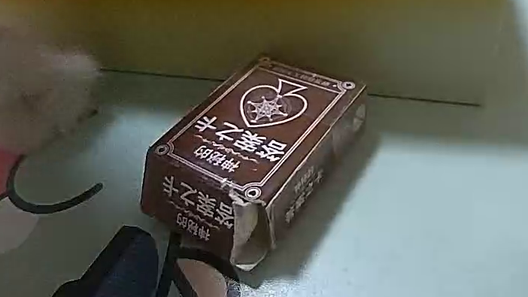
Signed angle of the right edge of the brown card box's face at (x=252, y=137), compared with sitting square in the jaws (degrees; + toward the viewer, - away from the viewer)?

-2

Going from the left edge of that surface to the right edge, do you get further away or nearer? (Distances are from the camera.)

nearer

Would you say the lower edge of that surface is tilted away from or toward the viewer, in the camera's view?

toward

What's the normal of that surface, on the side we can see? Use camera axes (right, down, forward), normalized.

[-0.09, -0.72, -0.69]

